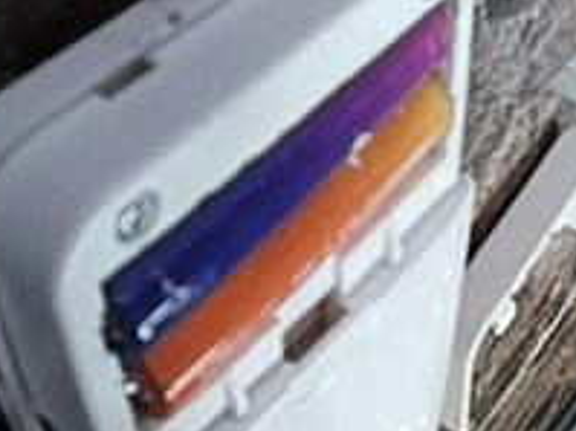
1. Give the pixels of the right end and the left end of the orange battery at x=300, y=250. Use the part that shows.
x=451, y=94 and x=142, y=399
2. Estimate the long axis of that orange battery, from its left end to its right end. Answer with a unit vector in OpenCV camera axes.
x=0.63, y=-0.61, z=0.48
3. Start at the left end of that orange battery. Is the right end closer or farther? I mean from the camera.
Farther
